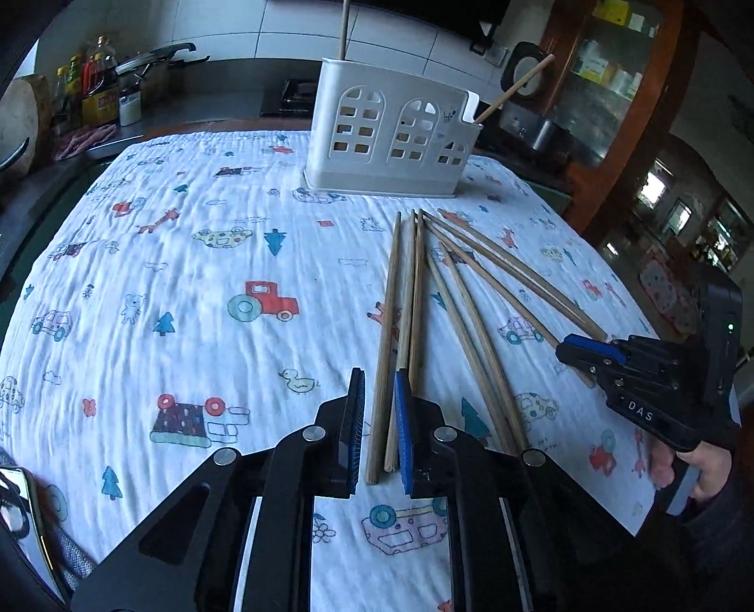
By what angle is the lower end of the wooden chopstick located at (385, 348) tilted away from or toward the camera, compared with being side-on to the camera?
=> toward by 43 deg
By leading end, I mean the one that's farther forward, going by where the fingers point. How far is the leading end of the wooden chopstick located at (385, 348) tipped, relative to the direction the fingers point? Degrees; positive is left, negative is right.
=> -6
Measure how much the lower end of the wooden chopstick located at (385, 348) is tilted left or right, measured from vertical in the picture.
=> left by 5 deg
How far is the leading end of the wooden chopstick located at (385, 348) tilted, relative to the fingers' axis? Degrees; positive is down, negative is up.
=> -33
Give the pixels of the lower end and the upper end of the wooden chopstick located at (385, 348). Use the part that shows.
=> (372, 484) and (397, 211)
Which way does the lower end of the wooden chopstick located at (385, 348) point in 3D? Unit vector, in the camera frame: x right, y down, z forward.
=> [-0.09, 0.74, -0.66]
